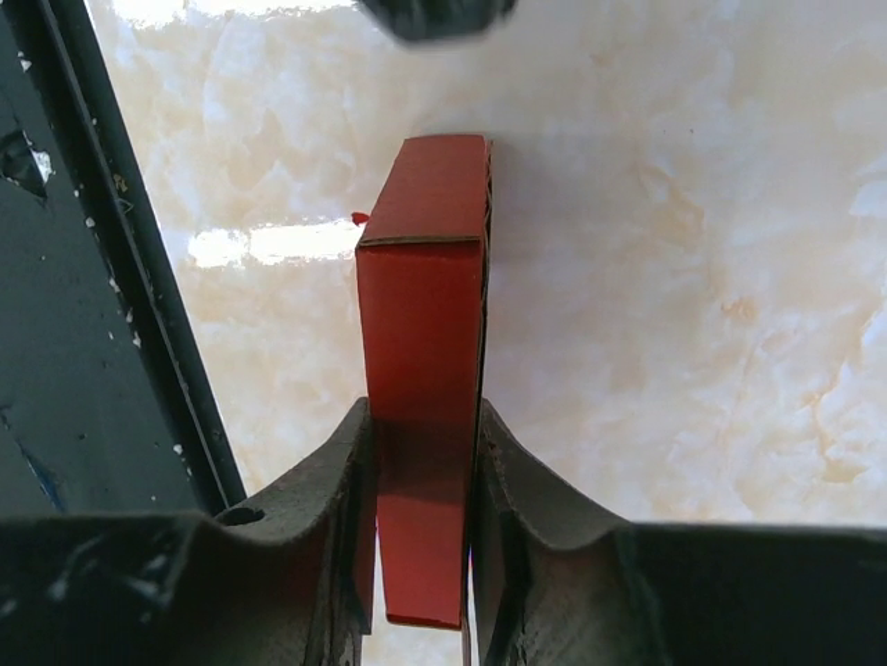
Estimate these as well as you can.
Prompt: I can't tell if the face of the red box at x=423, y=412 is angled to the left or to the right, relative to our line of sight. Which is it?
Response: left

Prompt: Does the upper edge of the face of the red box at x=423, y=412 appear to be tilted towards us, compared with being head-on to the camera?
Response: yes

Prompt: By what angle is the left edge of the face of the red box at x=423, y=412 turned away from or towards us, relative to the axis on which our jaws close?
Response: 8° away

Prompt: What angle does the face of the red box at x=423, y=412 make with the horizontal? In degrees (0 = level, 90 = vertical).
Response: 9°

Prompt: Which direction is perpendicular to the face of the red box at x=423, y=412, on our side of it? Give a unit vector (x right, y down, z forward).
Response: (-0.13, 0.50, -0.86)

